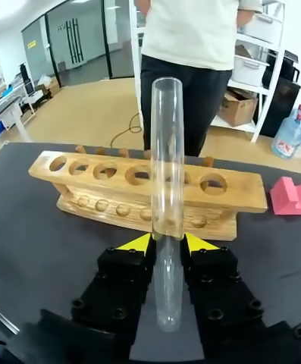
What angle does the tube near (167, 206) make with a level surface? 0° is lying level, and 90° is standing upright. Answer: 29°.
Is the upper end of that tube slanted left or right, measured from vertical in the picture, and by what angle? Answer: Left by 1°.
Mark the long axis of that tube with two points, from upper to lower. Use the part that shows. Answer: (167, 77) and (170, 331)
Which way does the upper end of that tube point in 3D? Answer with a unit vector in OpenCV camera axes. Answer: [0.01, -0.99, 0.13]
